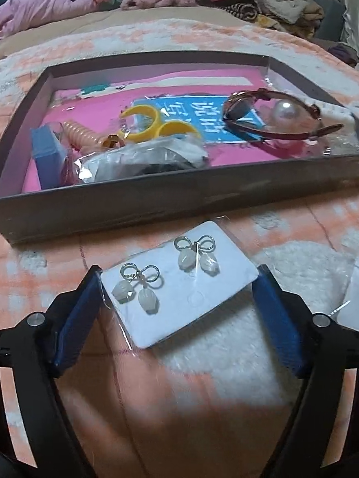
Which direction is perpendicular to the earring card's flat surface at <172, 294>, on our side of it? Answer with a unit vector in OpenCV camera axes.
(0.05, -0.49, -0.87)
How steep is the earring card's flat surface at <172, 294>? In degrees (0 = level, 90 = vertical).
1 degree
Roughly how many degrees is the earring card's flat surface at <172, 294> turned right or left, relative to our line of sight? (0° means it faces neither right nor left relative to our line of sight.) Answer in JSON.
{"direction": "right", "degrees": 2}
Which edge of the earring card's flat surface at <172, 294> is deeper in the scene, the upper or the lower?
upper
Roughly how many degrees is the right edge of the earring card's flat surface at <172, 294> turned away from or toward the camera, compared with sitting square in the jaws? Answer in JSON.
{"direction": "away", "degrees": 2}
